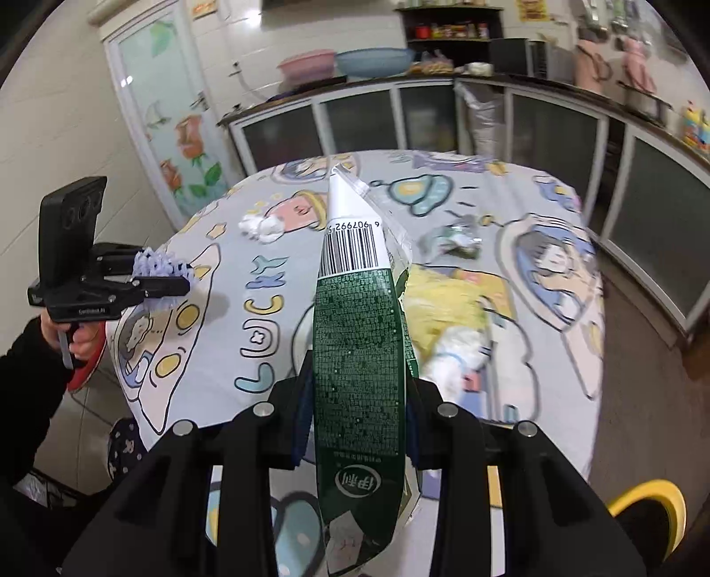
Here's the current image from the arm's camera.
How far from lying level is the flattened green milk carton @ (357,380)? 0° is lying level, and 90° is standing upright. 29 degrees
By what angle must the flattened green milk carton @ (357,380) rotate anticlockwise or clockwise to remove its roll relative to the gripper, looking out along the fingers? Turn it clockwise by 3 degrees
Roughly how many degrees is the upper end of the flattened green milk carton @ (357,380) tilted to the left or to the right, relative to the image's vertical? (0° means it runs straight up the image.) To the left by 2 degrees
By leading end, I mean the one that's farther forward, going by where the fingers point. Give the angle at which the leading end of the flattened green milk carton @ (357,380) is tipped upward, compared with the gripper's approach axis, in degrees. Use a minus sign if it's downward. 60
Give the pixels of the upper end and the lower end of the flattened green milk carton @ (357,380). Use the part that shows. (349,177) and (365,576)
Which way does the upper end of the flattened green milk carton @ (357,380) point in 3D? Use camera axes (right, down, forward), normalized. (-0.04, -0.96, 0.26)
